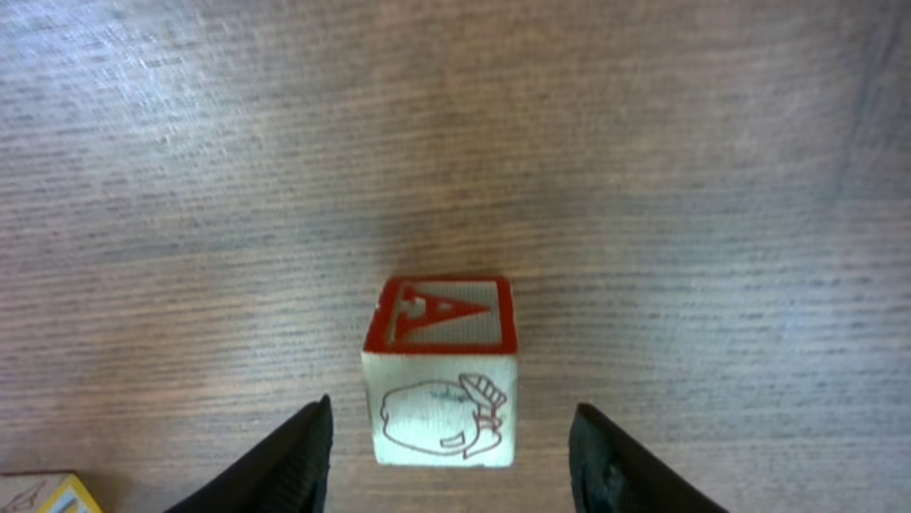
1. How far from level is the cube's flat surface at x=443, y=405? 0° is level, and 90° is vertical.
1°
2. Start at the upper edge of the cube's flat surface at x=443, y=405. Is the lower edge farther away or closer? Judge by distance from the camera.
farther away
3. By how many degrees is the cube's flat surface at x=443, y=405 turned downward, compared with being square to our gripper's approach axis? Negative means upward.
2
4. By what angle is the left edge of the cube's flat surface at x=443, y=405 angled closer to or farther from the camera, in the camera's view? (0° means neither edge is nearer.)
6° farther
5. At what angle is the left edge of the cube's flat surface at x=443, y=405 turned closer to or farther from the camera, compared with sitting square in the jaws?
3° farther
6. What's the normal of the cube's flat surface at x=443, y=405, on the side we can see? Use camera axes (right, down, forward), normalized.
[-0.05, 0.44, -0.90]
